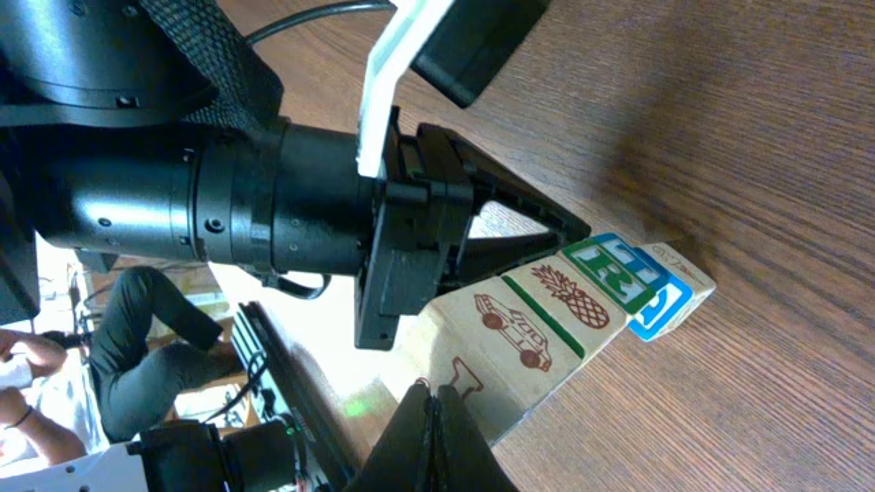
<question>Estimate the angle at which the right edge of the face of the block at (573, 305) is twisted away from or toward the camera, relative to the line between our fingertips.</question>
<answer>Away by 22 degrees</answer>
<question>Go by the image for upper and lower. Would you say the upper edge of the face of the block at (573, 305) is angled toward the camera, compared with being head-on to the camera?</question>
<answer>No</answer>
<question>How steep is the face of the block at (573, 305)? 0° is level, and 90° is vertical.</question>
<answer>86 degrees</answer>
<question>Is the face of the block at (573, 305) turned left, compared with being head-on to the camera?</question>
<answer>No</answer>
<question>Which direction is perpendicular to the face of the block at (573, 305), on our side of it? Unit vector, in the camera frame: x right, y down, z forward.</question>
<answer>[0.38, -0.74, -0.55]</answer>
